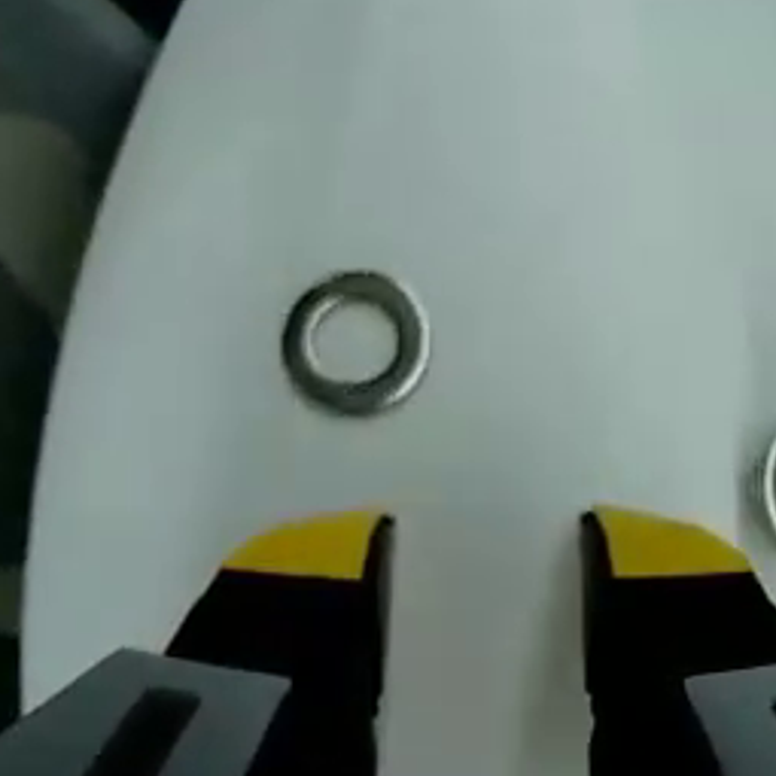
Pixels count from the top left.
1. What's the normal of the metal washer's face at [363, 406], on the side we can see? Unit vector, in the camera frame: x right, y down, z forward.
(-0.16, -0.28, -0.95)
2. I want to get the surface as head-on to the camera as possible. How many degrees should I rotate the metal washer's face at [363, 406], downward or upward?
Turn it downward by 15°
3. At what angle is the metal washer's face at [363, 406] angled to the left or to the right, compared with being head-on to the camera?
To the left by 12°
